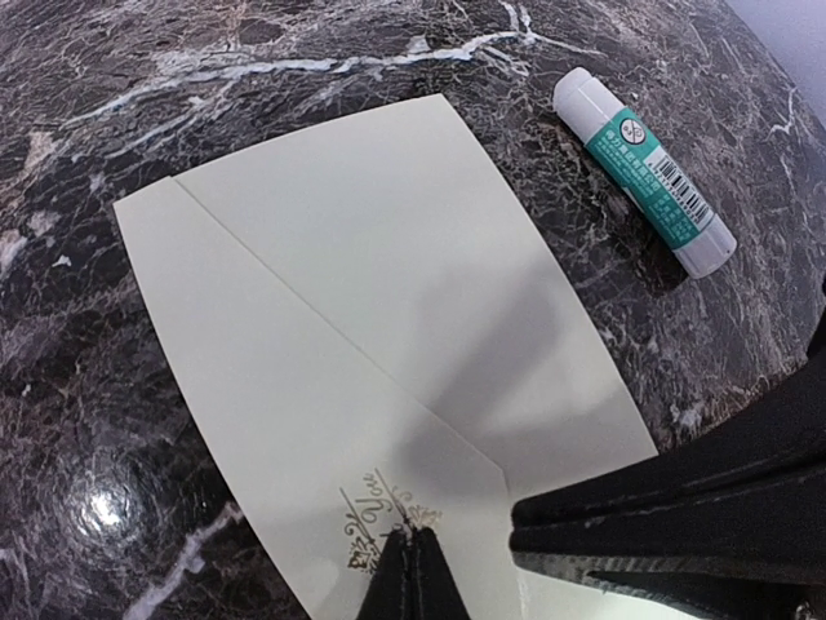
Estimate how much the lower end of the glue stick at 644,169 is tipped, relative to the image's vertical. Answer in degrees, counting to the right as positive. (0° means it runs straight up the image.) 40
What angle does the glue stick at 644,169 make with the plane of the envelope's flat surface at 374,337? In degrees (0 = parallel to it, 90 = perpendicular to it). 0 degrees
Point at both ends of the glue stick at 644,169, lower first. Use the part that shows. 718,268 and 560,79
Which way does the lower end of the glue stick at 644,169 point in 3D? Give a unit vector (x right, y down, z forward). (0.65, 0.76, -0.05)
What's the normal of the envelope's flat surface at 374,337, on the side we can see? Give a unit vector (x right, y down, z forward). (0.26, -0.29, -0.92)
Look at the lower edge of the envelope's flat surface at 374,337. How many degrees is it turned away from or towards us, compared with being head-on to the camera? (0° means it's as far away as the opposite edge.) 13 degrees towards us
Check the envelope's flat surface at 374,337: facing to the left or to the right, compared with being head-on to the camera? To the right
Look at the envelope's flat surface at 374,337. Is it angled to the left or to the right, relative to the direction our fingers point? To the right
